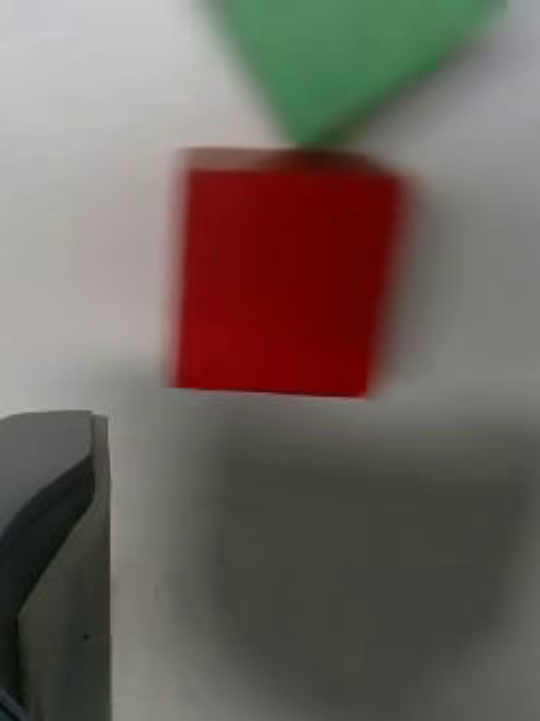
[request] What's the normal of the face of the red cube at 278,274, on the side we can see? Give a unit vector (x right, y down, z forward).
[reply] x=0.10, y=0.27, z=-0.96
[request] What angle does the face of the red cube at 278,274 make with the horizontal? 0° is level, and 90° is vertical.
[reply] 4°.
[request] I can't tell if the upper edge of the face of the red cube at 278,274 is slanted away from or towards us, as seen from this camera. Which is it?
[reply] Towards.
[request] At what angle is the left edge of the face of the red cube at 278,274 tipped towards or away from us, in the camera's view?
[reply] Towards by 6°.
